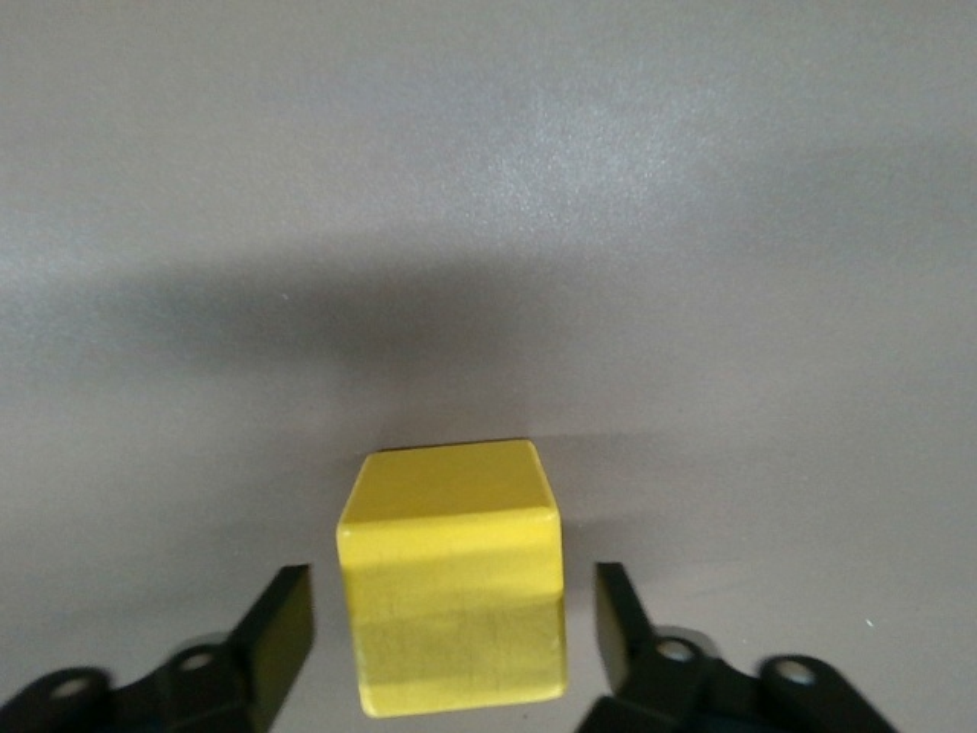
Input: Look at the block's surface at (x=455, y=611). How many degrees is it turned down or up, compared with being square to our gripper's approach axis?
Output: Down by 3 degrees
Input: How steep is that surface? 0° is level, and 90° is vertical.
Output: 2 degrees
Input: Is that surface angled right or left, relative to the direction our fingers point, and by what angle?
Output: Right by 2 degrees
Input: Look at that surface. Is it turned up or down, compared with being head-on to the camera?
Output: Down
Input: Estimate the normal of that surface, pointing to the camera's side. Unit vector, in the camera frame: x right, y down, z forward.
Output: [0.04, 0.16, -0.99]
